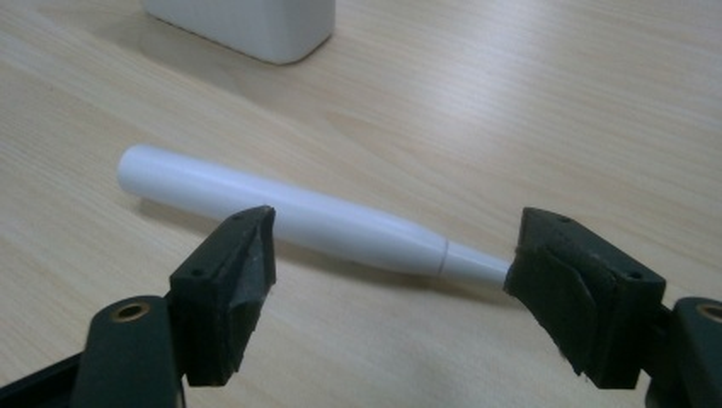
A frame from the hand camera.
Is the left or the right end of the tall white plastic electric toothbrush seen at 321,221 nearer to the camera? Right.
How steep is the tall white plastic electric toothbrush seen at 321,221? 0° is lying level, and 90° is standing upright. 0 deg.
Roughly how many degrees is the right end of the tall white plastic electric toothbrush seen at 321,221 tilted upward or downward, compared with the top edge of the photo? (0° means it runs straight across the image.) Down by 17 deg.
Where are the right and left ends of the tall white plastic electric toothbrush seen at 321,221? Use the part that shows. 505,277 and 121,159
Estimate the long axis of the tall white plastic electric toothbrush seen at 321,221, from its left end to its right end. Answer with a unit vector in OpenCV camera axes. x=0.95, y=0.28, z=-0.14
